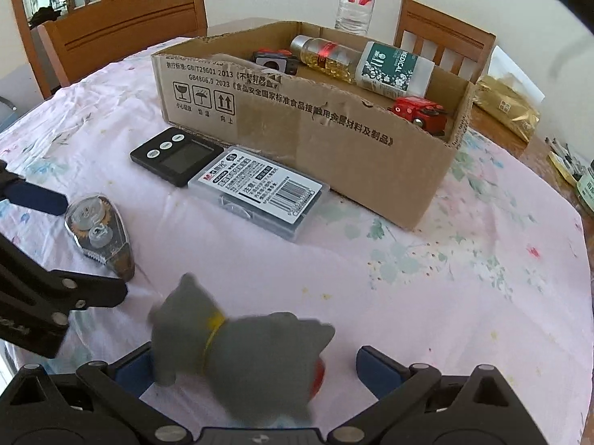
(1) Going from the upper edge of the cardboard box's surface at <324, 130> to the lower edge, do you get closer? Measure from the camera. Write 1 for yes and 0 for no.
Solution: 0
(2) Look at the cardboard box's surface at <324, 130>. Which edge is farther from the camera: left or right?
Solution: left
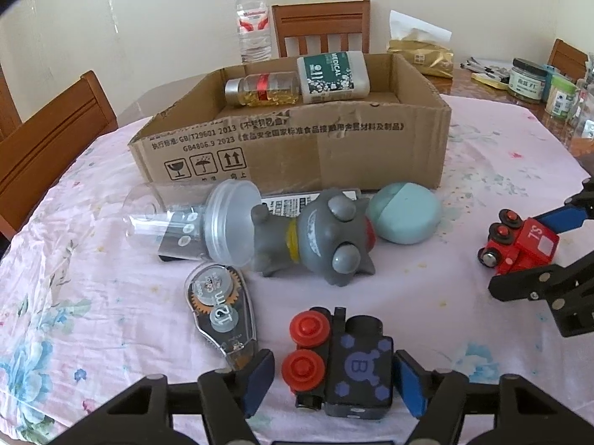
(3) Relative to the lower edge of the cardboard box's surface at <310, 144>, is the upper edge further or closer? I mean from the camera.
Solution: closer
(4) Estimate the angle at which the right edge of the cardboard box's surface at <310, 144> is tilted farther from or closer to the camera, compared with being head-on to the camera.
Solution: 3° closer
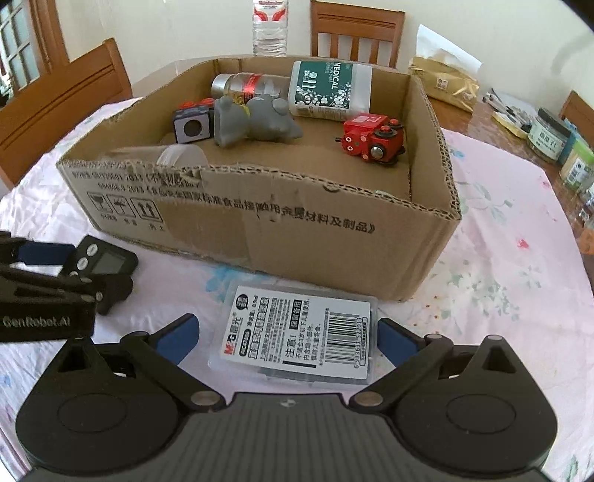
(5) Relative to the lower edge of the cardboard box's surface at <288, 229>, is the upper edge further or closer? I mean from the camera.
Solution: closer
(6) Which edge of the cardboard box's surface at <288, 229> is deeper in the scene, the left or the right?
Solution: left
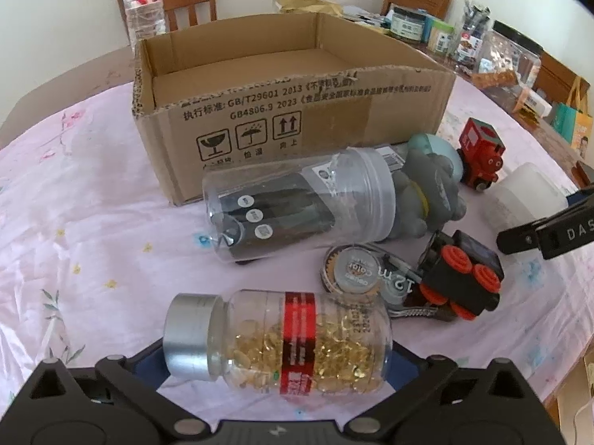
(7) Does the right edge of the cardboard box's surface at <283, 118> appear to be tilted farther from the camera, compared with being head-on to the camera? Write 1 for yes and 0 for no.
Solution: 1
